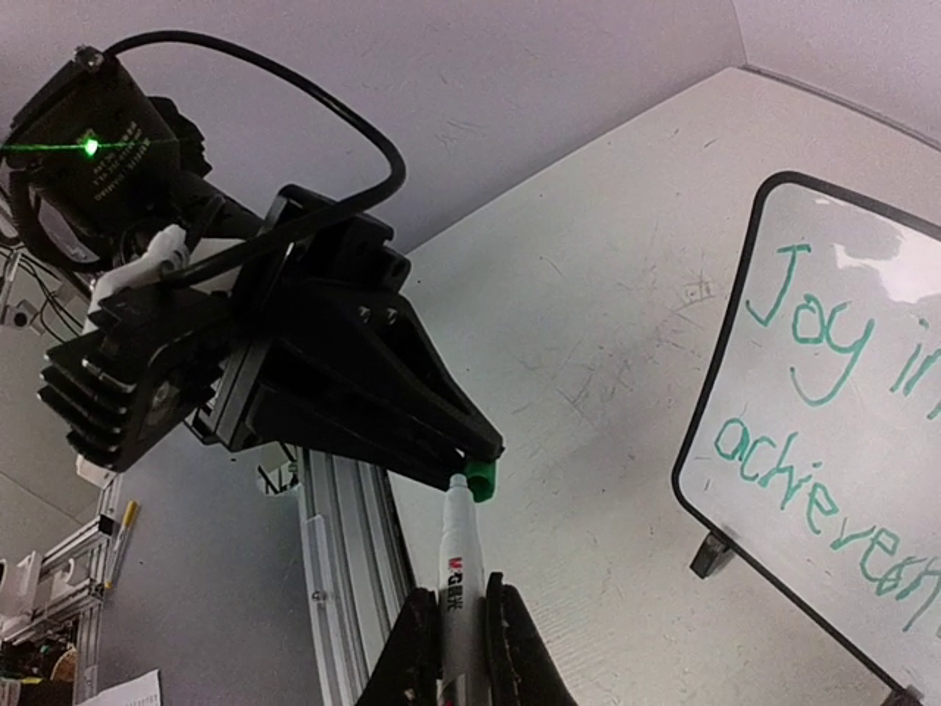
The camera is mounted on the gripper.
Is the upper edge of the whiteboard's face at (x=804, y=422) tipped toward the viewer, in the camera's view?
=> yes
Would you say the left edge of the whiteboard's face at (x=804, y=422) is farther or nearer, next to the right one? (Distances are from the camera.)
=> farther
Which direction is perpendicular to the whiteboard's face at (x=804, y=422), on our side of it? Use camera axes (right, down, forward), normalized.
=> (-0.85, 0.23, -0.47)
